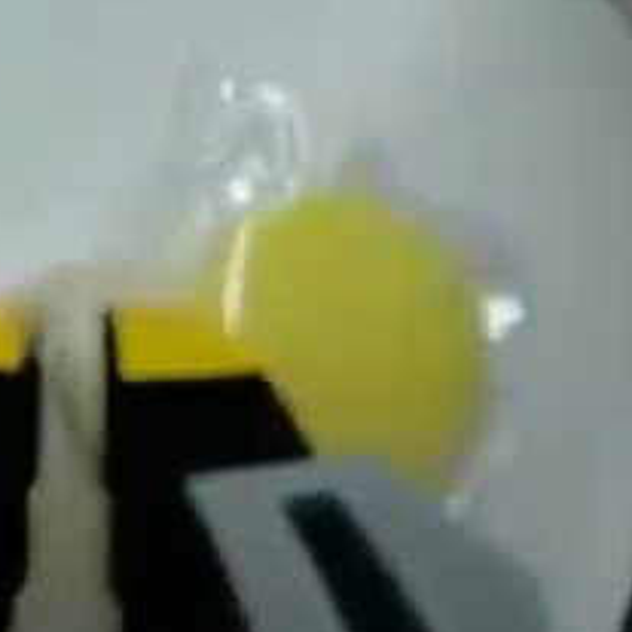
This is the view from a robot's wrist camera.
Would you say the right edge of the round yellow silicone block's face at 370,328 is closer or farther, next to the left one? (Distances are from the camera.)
farther
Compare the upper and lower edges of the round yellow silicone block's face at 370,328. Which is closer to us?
lower
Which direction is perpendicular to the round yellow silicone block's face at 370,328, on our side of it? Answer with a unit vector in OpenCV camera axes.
x=0.44, y=-0.39, z=-0.81
